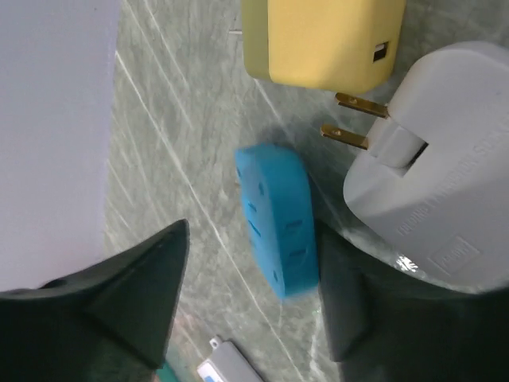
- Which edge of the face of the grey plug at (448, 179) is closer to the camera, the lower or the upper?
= the upper edge
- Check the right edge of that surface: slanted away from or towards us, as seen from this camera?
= towards us
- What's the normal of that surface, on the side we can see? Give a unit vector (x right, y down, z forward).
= x=-0.70, y=0.41, z=-0.58
